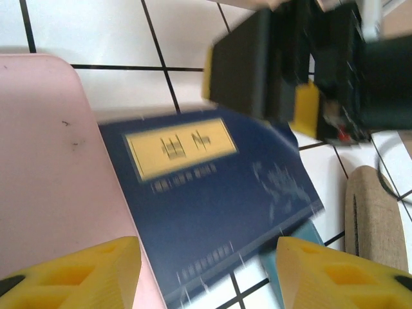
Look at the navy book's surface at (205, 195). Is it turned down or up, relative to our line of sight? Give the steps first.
Normal (right, down, forward): [0.44, -0.36, -0.82]
Result: Up

